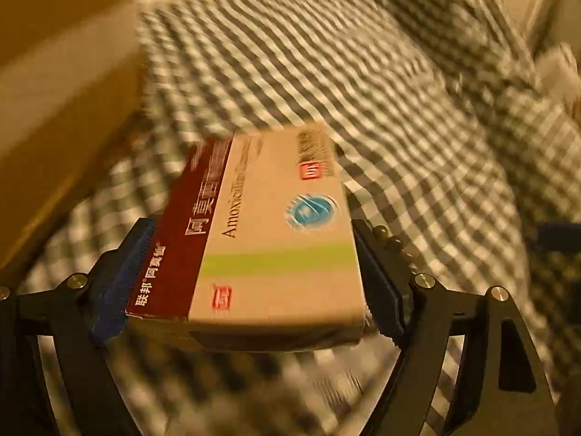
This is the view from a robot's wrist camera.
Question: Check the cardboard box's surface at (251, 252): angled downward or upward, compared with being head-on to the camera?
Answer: upward

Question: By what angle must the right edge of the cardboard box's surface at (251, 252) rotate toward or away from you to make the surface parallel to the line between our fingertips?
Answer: turn it away from me by 11 degrees

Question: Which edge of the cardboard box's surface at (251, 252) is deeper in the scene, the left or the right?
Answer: the left edge

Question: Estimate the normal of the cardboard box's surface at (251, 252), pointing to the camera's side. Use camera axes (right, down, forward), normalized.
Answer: (-0.09, -0.72, -0.68)

